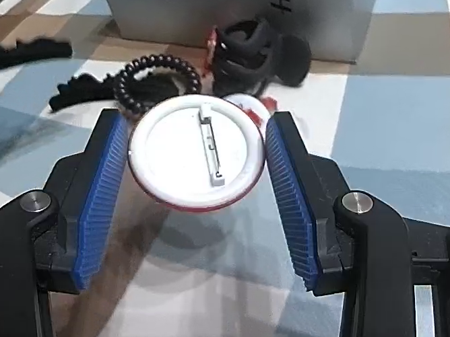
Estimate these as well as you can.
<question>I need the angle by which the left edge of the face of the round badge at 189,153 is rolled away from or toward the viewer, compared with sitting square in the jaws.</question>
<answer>3° toward</answer>
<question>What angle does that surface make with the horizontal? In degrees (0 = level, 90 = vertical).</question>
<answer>26°</answer>
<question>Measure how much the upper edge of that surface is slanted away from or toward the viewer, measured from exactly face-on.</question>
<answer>21° away</answer>
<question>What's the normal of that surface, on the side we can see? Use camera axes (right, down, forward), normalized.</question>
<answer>x=0.11, y=-0.33, z=-0.94</answer>
